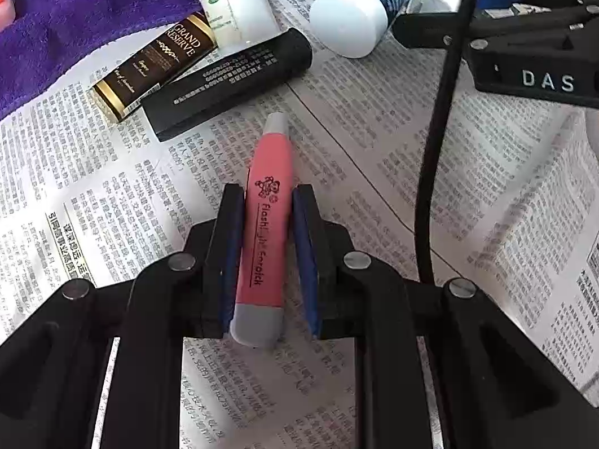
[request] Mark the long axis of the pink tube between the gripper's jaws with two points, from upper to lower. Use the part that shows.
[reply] x=276, y=112 and x=255, y=347
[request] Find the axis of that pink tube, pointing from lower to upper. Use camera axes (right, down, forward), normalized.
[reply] [0.05, -0.97, 0.23]
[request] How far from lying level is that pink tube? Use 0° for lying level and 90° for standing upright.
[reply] 2 deg
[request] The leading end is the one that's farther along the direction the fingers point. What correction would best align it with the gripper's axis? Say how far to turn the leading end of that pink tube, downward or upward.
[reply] Turn it 43 deg down
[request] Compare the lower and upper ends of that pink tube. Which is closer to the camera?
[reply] Lower
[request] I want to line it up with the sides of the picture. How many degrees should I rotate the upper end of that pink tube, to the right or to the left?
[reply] Turn it 5 deg left
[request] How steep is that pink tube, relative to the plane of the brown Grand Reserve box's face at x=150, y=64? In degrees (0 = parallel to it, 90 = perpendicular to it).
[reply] 3 deg
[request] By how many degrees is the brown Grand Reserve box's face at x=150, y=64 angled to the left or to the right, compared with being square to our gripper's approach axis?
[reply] 7 deg right
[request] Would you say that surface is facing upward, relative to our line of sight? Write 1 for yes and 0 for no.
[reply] 1
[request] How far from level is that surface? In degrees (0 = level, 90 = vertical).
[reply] 7 deg
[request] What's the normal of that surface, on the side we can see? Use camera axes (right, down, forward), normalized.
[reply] [0.19, -0.17, -0.97]
